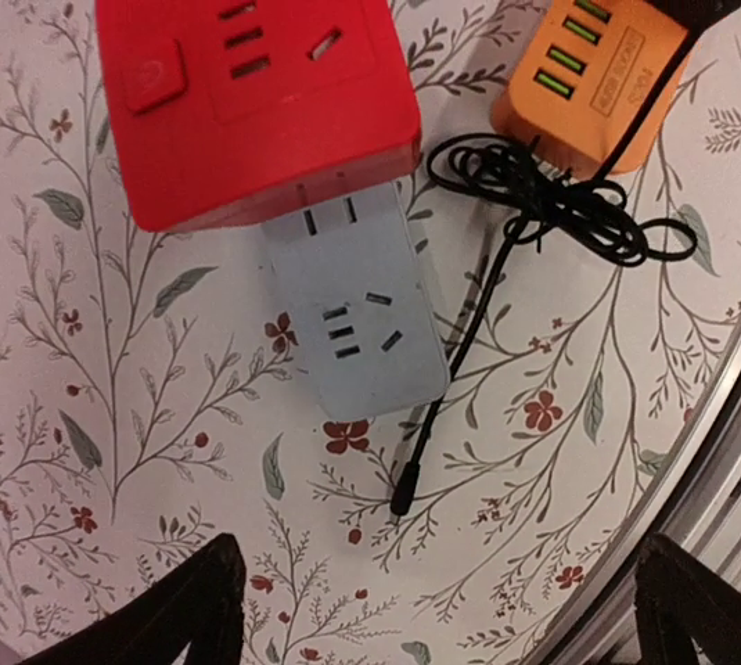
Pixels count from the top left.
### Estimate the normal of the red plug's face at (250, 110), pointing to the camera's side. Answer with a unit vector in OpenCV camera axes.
x=-0.06, y=0.25, z=-0.97

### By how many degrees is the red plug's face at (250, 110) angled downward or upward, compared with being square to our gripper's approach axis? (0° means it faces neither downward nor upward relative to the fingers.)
Up by 11 degrees

